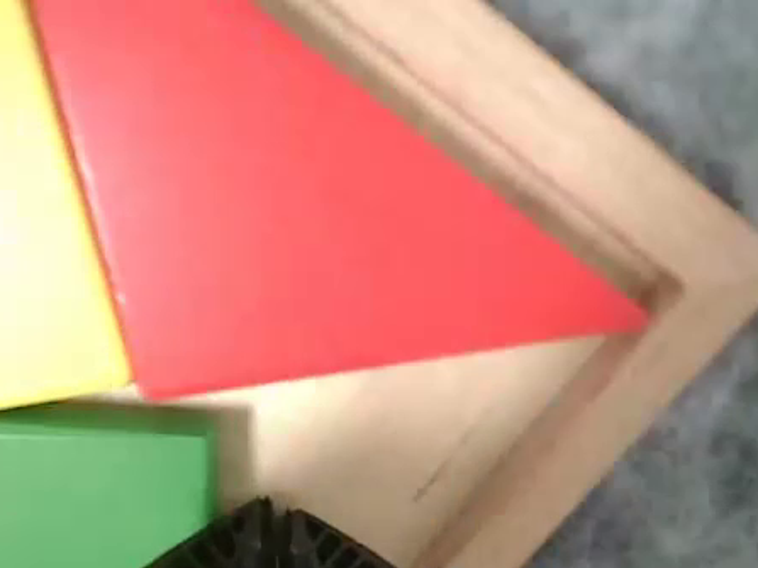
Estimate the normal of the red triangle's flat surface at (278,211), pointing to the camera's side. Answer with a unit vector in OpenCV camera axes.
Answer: x=0.07, y=0.16, z=-0.98
